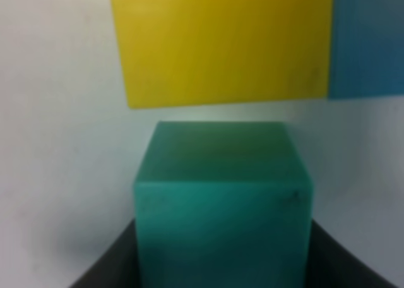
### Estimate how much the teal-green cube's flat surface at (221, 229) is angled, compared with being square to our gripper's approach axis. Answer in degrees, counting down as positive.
-2

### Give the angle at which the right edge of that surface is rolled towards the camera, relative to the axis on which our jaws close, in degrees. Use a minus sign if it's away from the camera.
1

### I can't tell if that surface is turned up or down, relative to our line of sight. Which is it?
down

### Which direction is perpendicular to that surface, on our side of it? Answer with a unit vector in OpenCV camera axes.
(-0.02, 0.36, -0.93)

